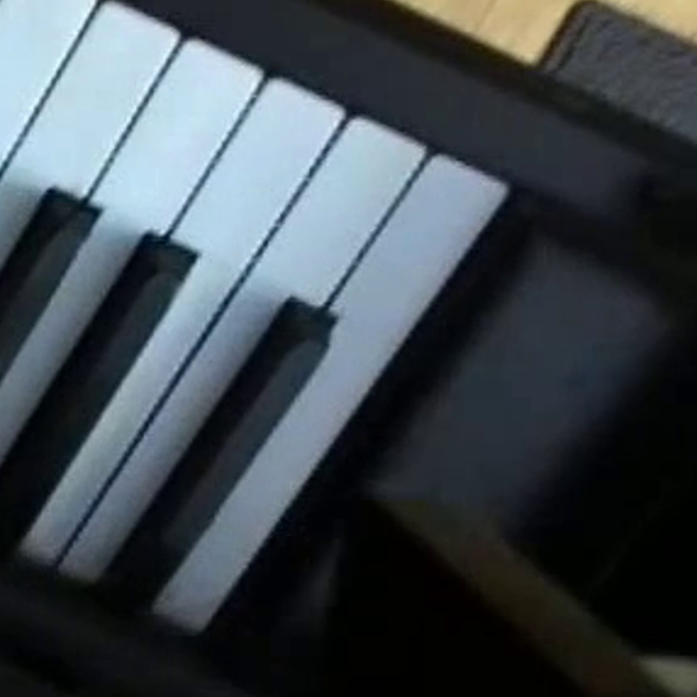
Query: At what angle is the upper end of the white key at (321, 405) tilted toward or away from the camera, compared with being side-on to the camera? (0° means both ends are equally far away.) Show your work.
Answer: Ends: upper (474, 170); lower (176, 627)
Axis, lower to upper (right, down, forward): [0.50, -0.85, -0.16]
Result: toward the camera by 11°
